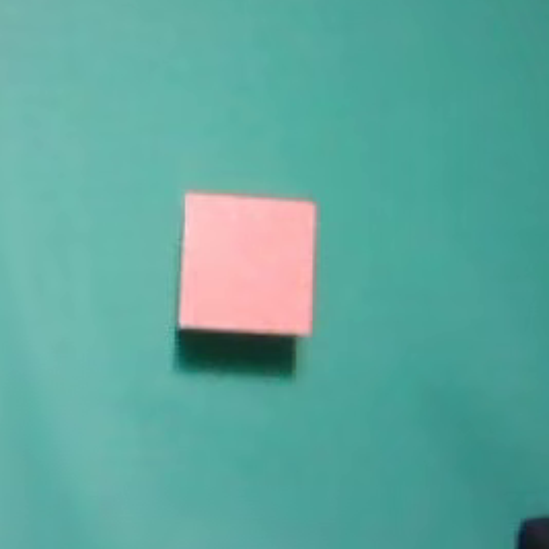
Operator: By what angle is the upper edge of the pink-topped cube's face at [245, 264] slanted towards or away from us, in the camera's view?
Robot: away by 3°
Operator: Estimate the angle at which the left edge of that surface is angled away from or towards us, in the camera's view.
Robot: towards by 7°
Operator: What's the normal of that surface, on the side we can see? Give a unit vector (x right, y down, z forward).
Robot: (0.14, -0.04, -0.99)
